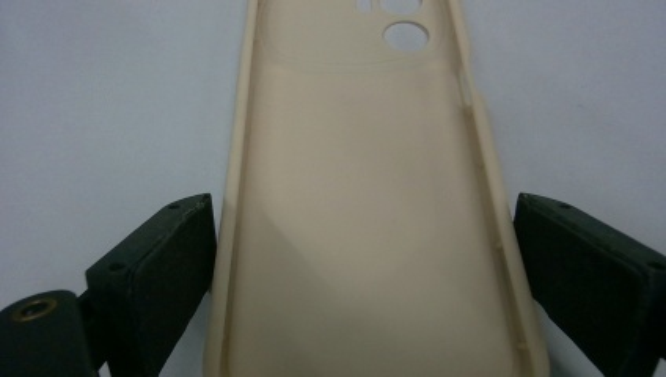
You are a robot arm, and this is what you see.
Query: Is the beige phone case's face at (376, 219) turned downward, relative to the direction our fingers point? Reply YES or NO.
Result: NO
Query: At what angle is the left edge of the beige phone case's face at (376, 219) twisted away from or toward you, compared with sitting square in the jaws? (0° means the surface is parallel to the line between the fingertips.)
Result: 2 degrees away.
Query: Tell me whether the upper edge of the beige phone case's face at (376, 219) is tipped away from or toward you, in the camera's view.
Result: Away.
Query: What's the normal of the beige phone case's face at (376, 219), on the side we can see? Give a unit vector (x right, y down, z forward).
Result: [-0.03, -0.35, -0.93]
